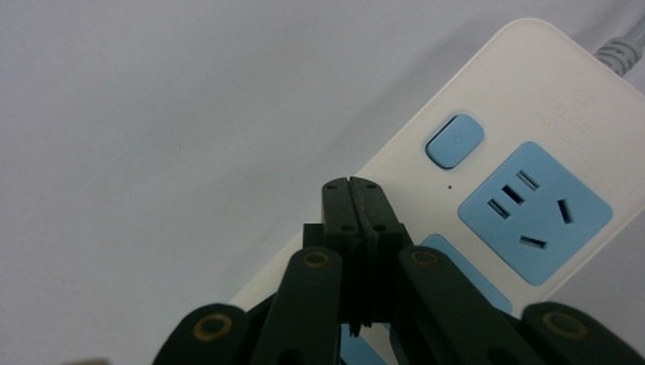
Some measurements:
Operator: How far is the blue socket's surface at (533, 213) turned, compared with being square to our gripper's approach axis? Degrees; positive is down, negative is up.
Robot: -22
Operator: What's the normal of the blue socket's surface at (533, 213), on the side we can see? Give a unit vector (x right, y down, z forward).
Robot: x=-0.14, y=-0.07, z=-0.99
